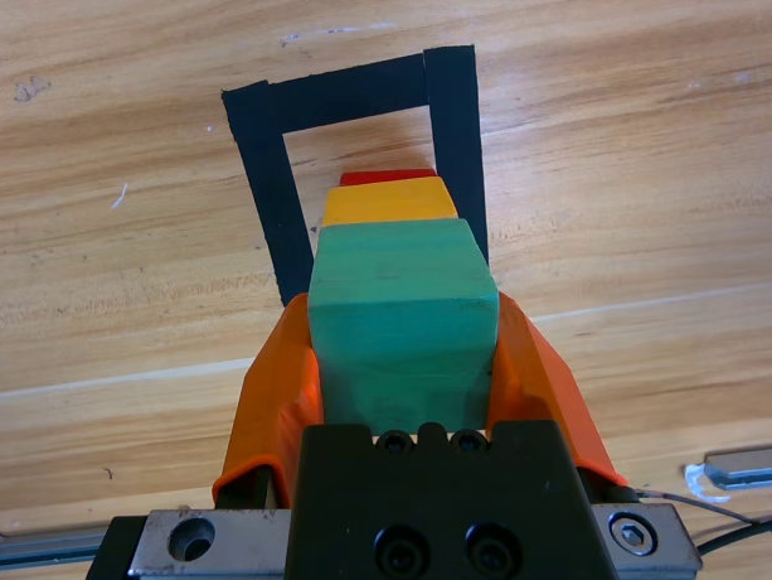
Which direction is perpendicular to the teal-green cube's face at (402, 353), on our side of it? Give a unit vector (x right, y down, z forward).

(0.03, 0.48, -0.88)

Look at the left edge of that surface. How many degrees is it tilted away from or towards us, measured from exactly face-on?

4° towards us

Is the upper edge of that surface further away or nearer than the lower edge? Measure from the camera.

nearer

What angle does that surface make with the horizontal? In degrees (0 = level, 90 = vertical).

0°

